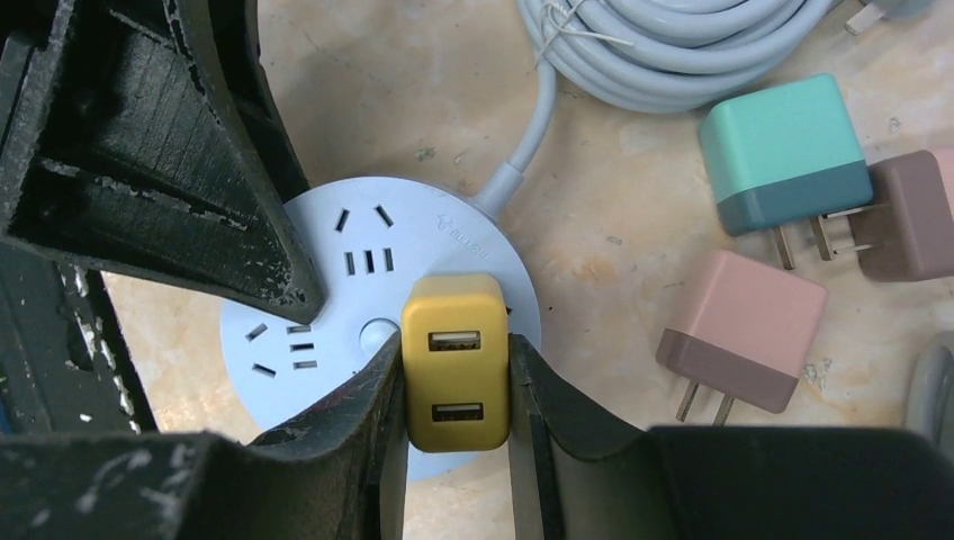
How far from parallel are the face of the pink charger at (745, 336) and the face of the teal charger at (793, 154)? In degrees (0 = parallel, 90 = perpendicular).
5 deg
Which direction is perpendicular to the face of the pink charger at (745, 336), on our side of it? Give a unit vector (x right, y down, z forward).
x=-0.14, y=-0.13, z=-0.98
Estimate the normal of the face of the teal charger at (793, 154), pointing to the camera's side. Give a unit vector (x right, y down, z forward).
x=-0.17, y=-0.06, z=-0.98
